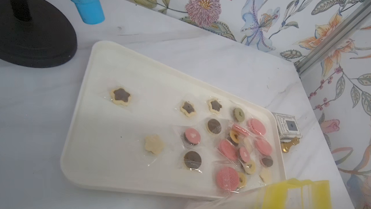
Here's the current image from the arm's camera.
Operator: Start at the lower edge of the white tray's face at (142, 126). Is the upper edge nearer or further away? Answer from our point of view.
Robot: Further away.
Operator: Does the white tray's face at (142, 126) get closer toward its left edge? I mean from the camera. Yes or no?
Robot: Yes.
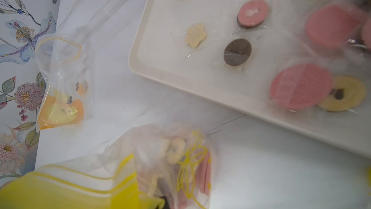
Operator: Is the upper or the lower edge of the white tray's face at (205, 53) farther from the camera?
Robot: The upper edge.
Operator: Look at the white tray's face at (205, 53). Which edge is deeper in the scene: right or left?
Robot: The left edge.
